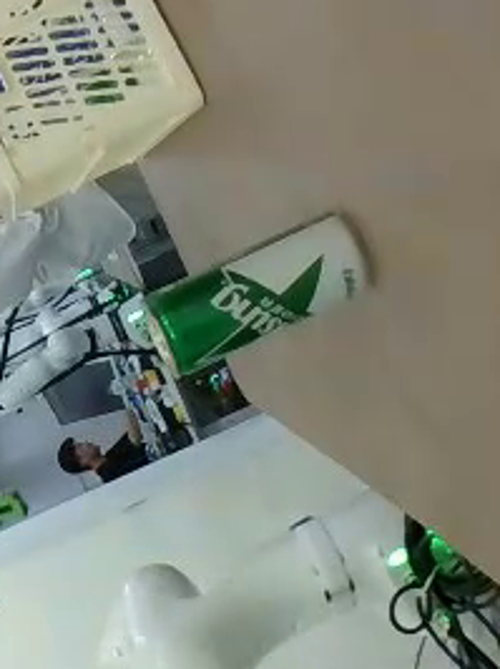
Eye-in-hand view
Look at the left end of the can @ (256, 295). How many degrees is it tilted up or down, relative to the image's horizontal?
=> down by 25 deg
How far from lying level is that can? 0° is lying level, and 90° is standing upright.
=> 87 deg
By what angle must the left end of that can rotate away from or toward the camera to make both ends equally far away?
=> turn it away from the camera by 10 deg
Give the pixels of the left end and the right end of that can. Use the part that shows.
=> (154, 343) and (360, 248)
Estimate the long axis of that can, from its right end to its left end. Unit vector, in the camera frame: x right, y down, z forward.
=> x=-0.90, y=0.42, z=-0.15
